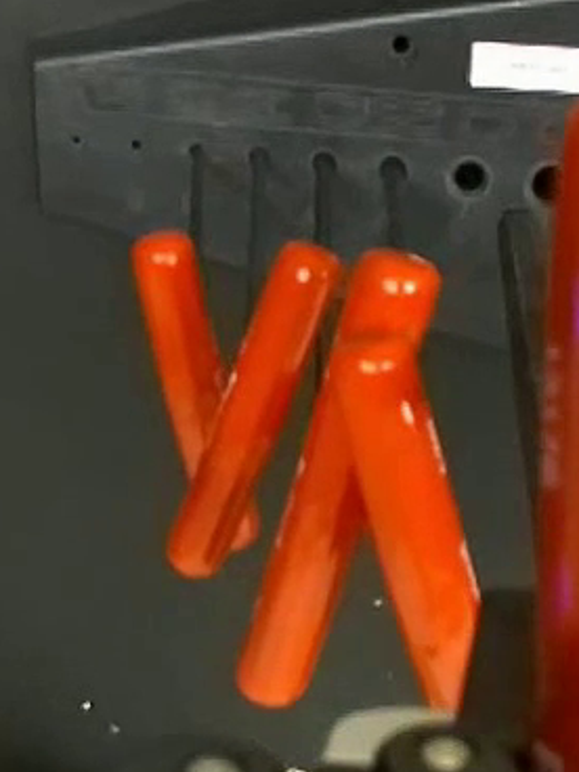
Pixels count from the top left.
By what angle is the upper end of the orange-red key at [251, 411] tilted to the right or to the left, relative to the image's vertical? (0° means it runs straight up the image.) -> 21° to the right
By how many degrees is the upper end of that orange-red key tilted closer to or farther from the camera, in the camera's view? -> 28° closer to the camera
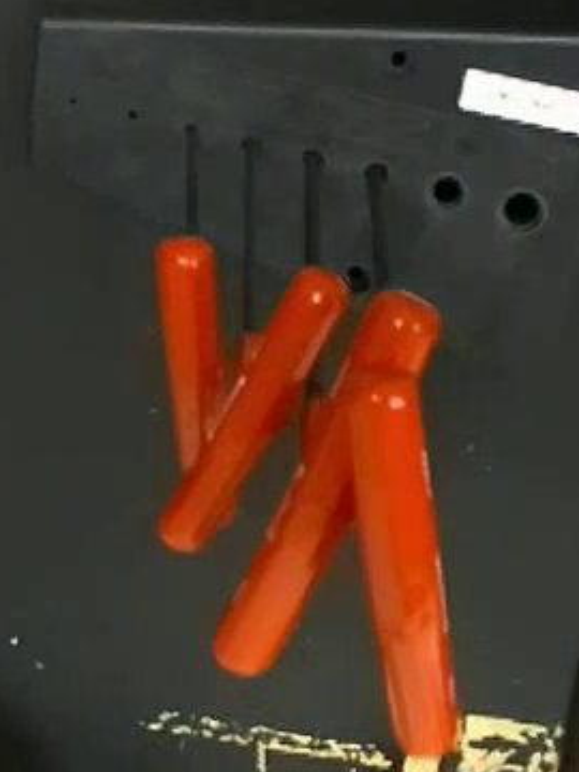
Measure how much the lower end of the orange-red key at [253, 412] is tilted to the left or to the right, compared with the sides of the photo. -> 29° to the left
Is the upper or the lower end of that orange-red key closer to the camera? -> the upper end
